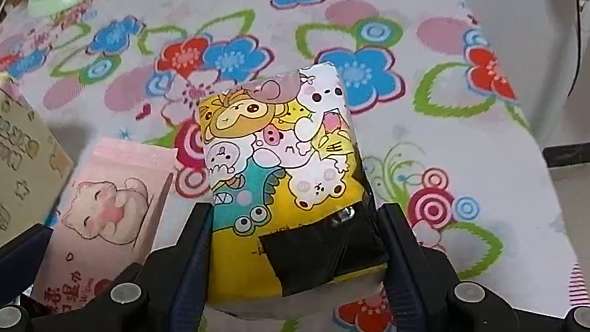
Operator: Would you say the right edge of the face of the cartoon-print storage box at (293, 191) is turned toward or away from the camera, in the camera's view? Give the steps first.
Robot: Normal (right, down, forward): [-0.15, -0.51, -0.85]
Result: Toward the camera.
